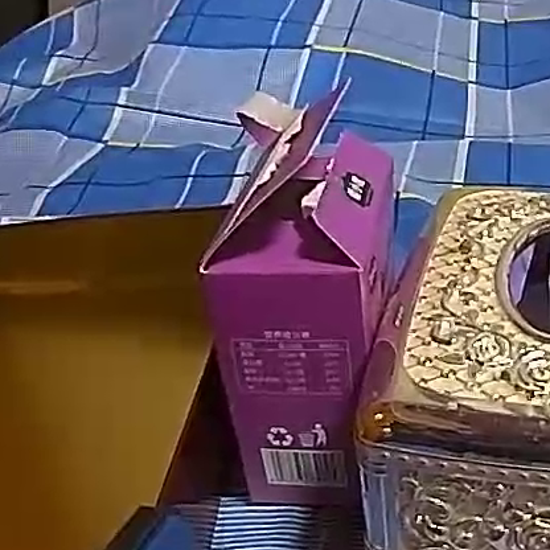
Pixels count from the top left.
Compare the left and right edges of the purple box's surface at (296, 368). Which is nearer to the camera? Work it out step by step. Normal (right, down, forward): (-0.20, 0.51, -0.84)
Result: right
